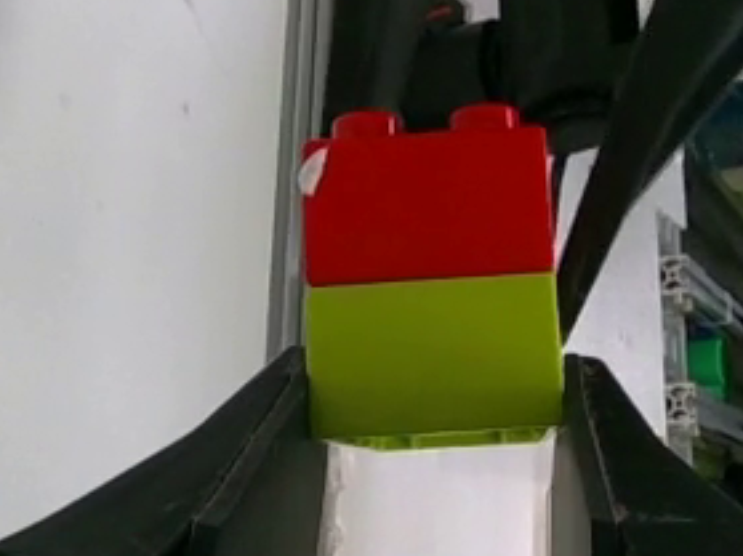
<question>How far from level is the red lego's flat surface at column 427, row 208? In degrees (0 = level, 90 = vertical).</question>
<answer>63°</answer>
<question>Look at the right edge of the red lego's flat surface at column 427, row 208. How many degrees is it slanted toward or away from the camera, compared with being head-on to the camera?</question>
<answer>toward by 3°</answer>
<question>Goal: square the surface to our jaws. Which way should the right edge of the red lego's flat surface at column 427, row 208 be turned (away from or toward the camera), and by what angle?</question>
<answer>turn it away from the camera by 1°</answer>
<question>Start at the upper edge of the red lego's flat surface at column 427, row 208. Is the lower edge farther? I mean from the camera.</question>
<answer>no</answer>
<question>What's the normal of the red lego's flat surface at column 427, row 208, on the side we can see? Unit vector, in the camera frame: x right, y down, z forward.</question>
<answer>[-0.11, -0.21, -0.97]</answer>
